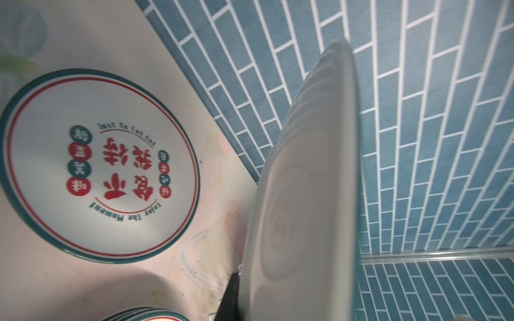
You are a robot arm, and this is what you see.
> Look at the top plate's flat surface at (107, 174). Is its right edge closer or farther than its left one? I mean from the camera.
Farther
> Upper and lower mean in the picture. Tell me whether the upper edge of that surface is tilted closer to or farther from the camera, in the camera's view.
Farther
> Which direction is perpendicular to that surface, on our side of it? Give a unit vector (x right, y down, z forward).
[0.90, -0.25, -0.36]
